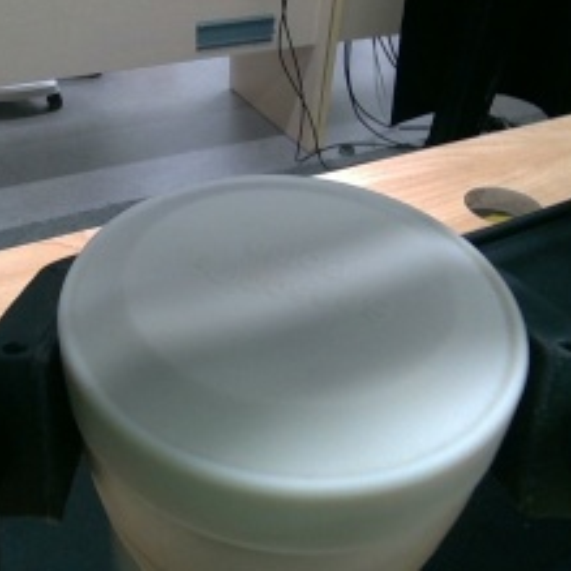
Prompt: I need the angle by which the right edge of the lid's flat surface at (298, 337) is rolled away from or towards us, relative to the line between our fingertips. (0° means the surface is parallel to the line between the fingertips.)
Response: 0°

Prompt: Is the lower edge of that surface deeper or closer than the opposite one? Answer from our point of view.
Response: Closer

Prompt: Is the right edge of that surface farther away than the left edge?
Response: Yes

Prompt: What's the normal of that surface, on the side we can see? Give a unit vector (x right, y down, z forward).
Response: x=0.11, y=-0.71, z=-0.70

